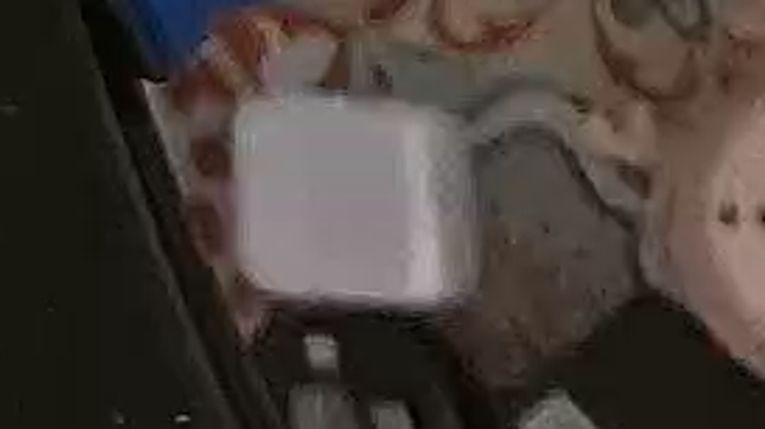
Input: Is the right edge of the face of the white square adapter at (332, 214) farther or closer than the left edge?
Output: closer
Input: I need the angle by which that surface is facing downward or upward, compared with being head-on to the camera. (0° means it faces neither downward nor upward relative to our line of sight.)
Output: 0°
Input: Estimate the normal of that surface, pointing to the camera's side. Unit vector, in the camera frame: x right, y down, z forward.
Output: [-0.41, 0.01, -0.91]
